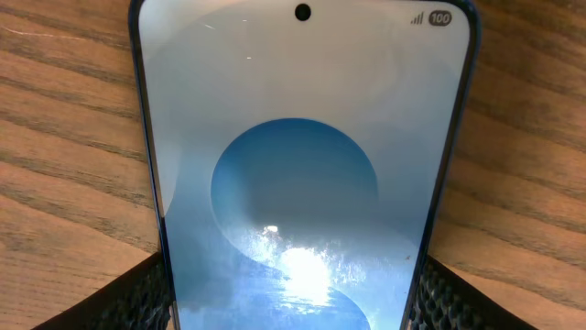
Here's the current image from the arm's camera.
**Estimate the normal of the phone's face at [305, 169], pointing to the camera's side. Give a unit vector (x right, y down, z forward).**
x=-0.02, y=0.35, z=-0.94

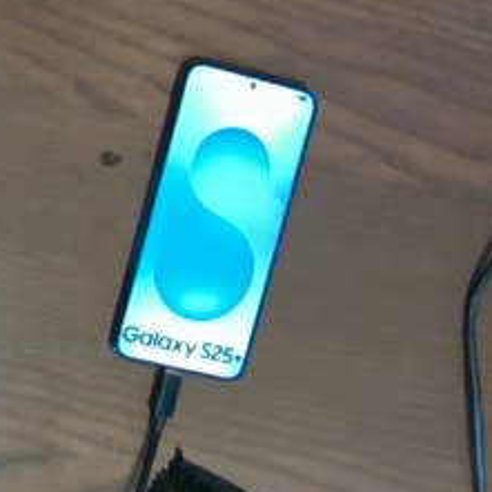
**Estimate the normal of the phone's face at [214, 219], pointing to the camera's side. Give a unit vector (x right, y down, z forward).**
x=0.56, y=0.08, z=-0.82

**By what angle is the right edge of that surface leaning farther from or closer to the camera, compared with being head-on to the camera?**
farther from the camera by 33 degrees

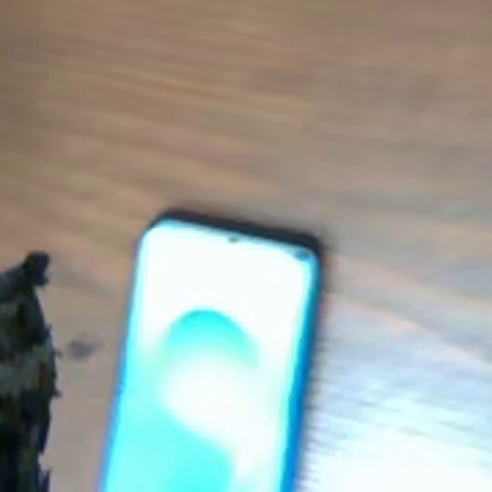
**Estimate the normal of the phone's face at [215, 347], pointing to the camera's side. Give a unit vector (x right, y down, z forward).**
x=-0.48, y=0.11, z=-0.87

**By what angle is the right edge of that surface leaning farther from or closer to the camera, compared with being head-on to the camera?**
closer to the camera by 31 degrees

